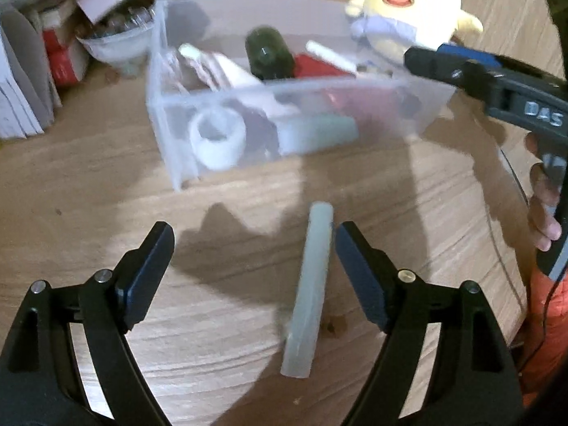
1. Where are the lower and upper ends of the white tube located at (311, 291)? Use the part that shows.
(292, 377) and (323, 202)
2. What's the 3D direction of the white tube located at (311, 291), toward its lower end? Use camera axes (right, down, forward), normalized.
x=-0.17, y=0.89, z=-0.43
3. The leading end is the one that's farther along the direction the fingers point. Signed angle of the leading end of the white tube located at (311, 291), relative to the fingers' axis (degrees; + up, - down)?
38
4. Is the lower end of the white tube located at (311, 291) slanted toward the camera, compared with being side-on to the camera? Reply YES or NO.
YES
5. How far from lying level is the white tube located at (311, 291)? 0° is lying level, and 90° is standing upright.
1°.
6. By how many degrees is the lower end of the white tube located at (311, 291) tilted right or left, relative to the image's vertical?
Left by 10°.
